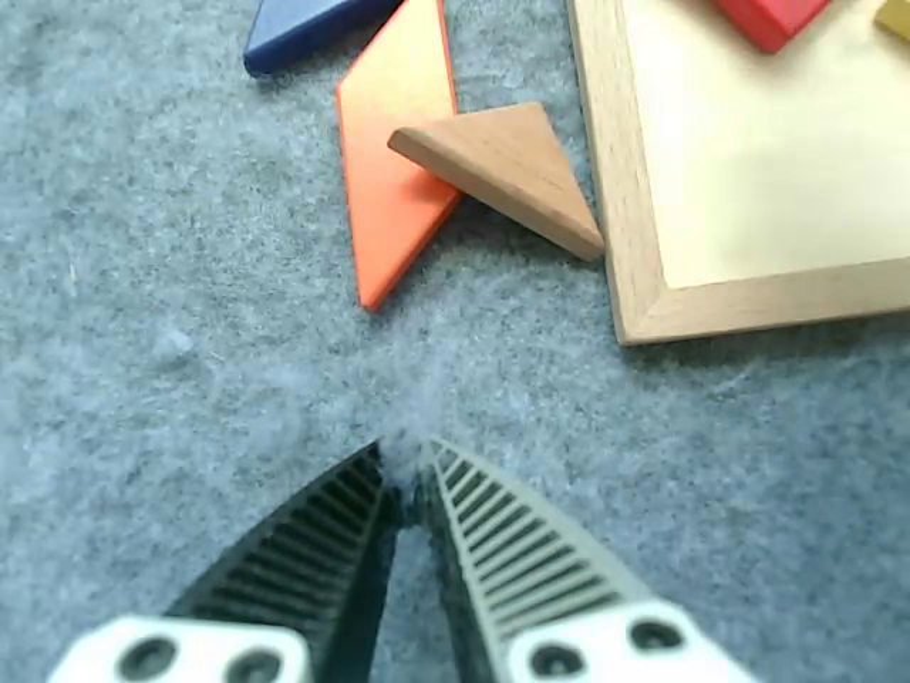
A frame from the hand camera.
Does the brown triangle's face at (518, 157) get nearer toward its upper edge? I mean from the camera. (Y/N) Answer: N
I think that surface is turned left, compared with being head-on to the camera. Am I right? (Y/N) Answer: N
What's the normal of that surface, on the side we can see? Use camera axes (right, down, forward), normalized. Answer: [0.40, -0.28, -0.87]
